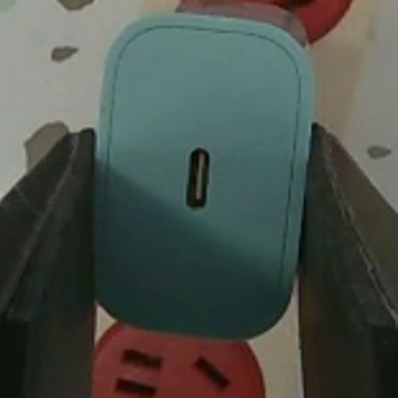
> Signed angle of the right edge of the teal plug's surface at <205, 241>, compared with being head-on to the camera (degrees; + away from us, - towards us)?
-8
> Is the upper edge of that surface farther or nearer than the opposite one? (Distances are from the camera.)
nearer
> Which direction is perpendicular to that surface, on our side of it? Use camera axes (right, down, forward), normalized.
(-0.14, 0.18, -0.97)
